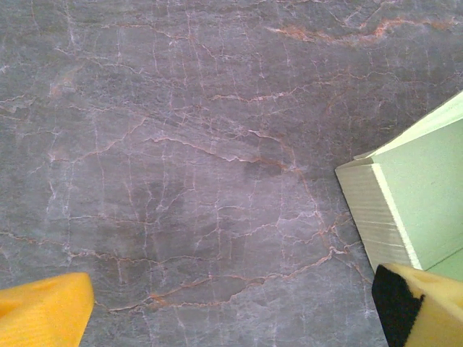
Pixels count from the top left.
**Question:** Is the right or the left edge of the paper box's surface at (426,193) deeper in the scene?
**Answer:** the right edge

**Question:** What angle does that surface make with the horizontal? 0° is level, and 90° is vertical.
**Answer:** 2°

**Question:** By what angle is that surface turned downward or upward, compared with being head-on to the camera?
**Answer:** upward by 3°

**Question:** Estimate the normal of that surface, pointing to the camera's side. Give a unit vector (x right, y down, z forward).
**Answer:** [0.27, -0.09, -0.96]

